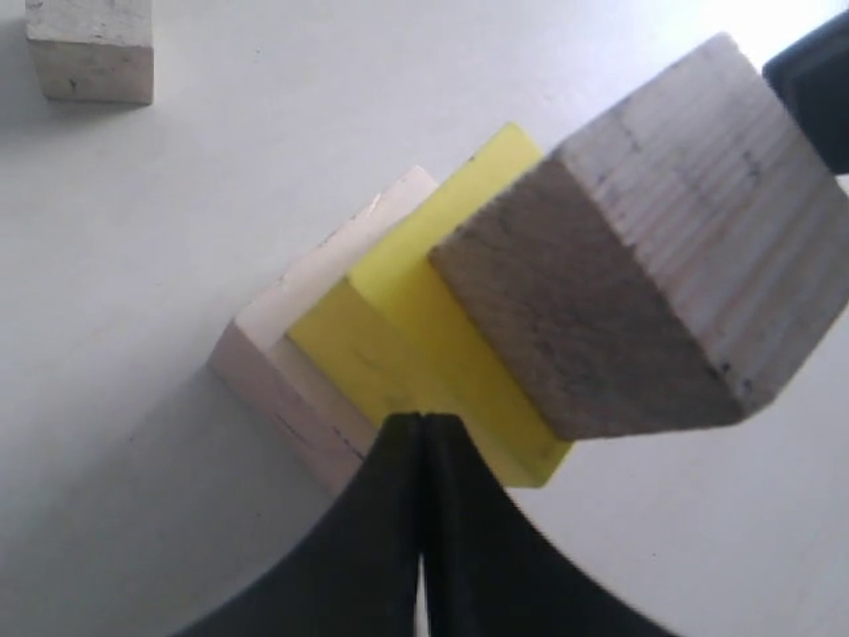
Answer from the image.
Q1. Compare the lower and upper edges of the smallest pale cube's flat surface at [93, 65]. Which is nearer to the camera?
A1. Upper.

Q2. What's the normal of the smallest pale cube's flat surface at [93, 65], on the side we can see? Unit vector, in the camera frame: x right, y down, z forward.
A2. (0.15, 0.97, -0.17)

